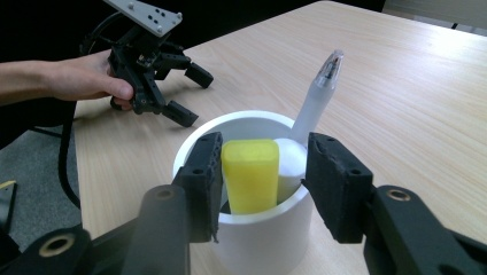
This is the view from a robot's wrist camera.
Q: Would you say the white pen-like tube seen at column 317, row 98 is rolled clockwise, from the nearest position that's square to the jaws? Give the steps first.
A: Ends: lower column 297, row 141; upper column 340, row 50
Axis, upper to lower (right, down, forward): x=-0.21, y=0.74, z=0.63
Fingers: x=-0.01, y=-0.30, z=0.96
Result: yep
